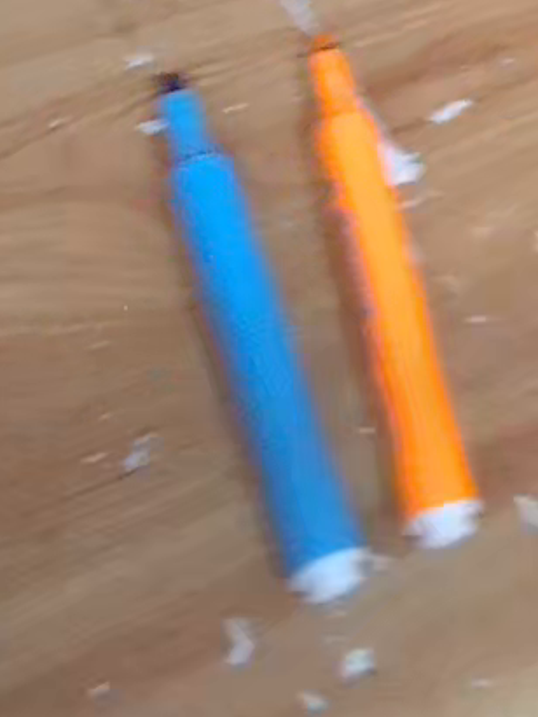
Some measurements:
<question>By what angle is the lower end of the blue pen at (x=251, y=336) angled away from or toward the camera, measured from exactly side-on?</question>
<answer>21° toward the camera</answer>
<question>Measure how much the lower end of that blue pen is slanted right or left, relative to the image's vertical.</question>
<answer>18° right</answer>
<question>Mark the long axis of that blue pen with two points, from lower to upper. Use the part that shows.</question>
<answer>(x=335, y=598) and (x=167, y=76)</answer>
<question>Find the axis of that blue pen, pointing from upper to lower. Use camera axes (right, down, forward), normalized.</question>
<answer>x=0.32, y=0.89, z=-0.33</answer>
